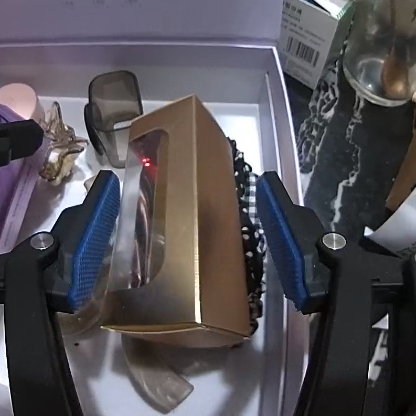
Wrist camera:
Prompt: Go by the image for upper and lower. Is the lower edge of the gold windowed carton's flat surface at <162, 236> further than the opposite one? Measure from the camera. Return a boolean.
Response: false

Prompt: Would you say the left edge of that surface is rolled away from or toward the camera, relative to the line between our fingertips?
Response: away

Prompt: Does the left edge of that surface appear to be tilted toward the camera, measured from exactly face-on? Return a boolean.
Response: false

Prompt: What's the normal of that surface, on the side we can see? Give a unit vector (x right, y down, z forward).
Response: x=-0.39, y=-0.43, z=-0.82

